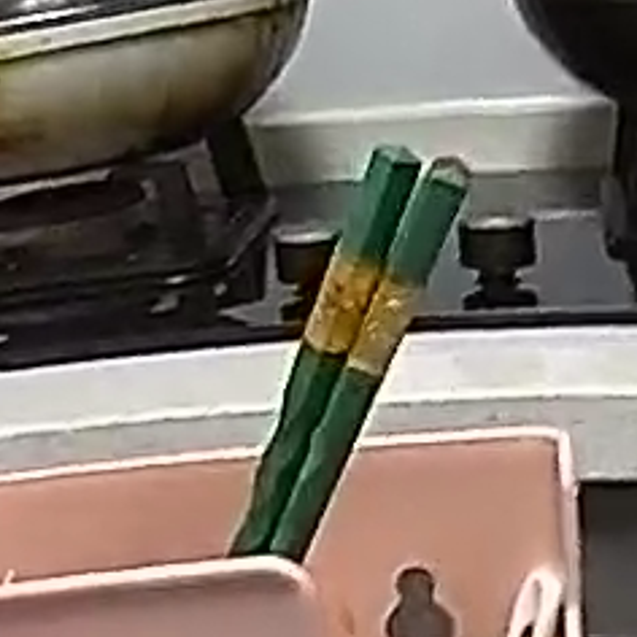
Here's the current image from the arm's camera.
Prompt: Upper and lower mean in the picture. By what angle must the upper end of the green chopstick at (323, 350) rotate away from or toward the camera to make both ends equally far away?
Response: Turn it 20° away from the camera

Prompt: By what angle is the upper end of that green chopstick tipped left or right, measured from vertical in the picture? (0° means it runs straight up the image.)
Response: 21° right

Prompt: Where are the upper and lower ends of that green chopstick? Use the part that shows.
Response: (404, 146) and (245, 556)

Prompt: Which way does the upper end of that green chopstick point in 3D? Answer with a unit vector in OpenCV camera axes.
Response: x=0.32, y=-0.89, z=-0.33

